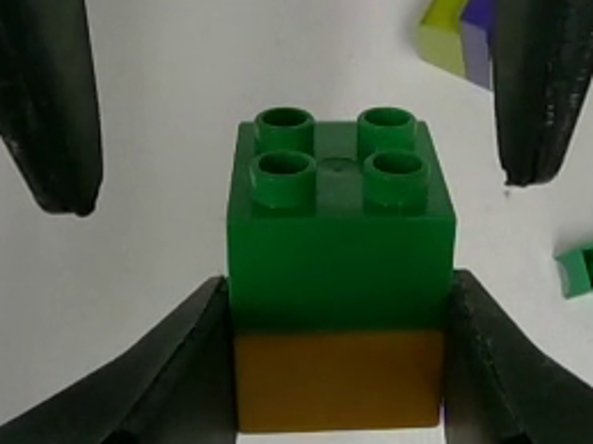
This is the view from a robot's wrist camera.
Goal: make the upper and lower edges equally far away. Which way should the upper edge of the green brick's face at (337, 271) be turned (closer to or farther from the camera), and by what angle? turn it 34 degrees farther from the camera
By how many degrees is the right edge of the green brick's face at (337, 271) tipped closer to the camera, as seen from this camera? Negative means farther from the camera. -3
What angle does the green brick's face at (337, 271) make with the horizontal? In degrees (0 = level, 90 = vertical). 41 degrees
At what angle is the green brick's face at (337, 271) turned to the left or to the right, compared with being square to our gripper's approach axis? 5 degrees right
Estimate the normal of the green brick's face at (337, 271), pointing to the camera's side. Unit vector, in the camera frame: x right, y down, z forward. (0.01, 0.51, -0.86)
